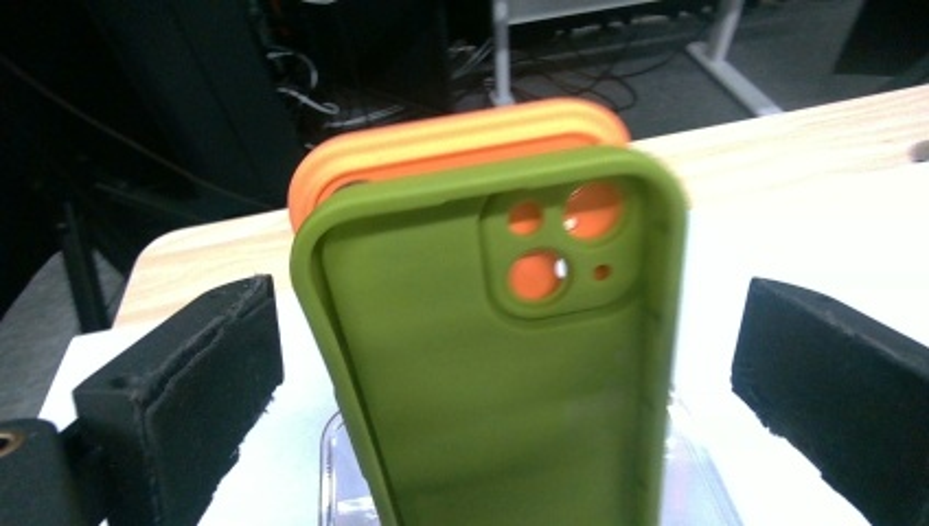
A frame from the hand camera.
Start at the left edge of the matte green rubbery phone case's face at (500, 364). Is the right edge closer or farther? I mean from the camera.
farther
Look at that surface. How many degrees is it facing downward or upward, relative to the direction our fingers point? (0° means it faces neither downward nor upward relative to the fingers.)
9 degrees down
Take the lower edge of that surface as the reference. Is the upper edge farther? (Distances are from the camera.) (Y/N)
N
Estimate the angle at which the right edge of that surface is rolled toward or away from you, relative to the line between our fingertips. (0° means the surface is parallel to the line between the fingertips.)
7 degrees away
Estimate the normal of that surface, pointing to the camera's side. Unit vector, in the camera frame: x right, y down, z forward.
x=0.12, y=0.44, z=-0.89
